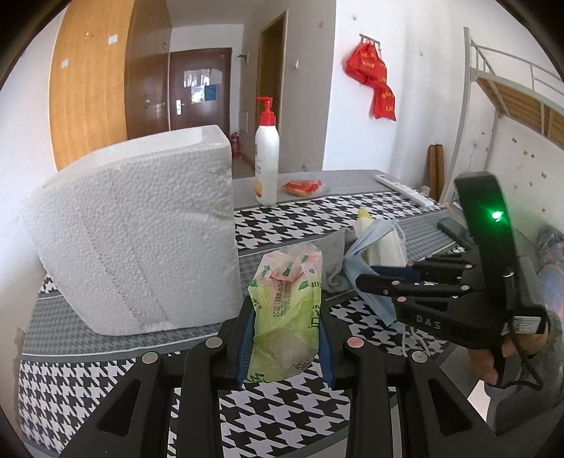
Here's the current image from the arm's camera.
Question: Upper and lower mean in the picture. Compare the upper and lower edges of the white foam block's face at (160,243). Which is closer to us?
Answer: The upper edge.

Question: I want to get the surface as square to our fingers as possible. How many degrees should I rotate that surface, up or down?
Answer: Turn it up by 22°.

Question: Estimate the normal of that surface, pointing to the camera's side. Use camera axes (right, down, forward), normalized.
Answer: x=0.34, y=0.52, z=-0.79

